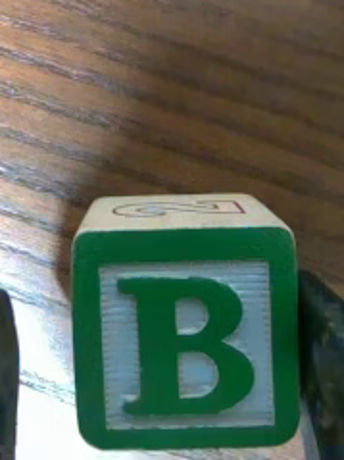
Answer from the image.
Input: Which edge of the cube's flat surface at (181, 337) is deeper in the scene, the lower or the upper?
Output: The lower edge
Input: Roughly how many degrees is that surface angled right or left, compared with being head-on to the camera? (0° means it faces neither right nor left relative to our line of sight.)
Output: Right by 4°
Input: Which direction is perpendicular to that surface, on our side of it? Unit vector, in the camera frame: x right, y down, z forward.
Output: x=0.05, y=0.18, z=-0.98
